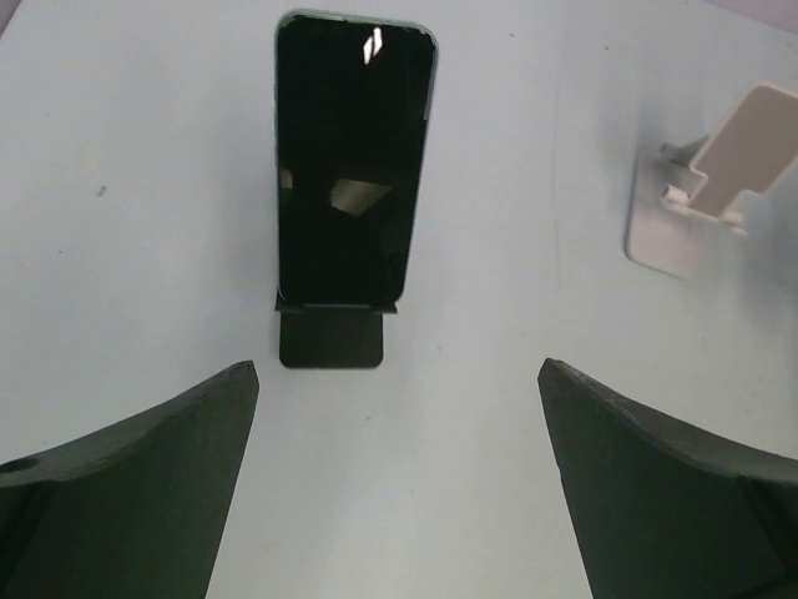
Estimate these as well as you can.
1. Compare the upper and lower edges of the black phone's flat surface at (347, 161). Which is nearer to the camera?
the upper edge
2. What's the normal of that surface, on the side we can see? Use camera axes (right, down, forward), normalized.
(0.11, 0.56, -0.82)
